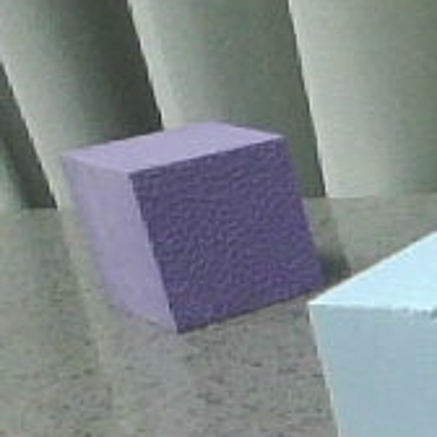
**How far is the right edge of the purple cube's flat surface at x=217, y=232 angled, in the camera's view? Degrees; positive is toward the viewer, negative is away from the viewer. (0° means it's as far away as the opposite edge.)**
-27

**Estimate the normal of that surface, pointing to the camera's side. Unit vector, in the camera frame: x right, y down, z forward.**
[0.46, 0.11, -0.88]

